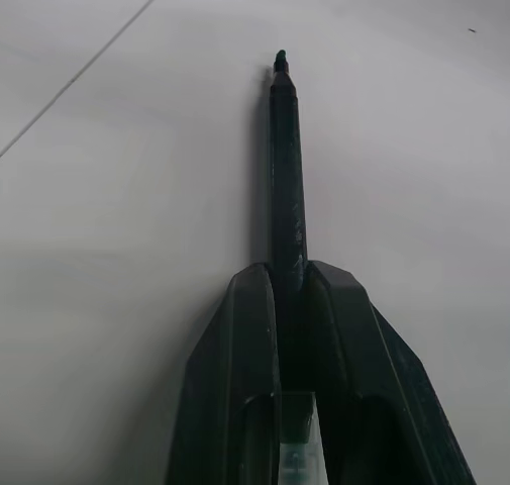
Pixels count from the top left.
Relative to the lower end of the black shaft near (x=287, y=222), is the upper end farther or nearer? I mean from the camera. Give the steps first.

Ends: upper (x=282, y=50); lower (x=292, y=388)
Axis, lower to upper (right, down, forward): [0.01, -0.90, 0.44]
Result: Farther.

